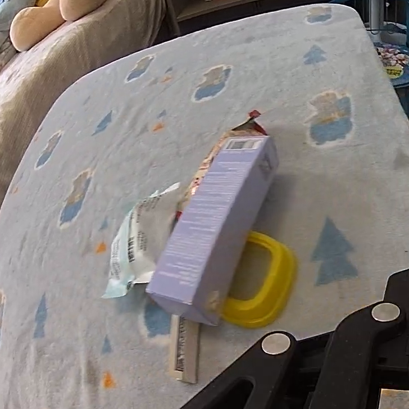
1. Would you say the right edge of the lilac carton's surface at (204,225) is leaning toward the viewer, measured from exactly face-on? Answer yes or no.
Yes
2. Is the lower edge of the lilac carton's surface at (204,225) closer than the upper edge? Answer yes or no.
Yes
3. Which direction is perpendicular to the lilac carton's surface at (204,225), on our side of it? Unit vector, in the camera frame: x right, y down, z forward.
(-0.45, -0.67, -0.60)
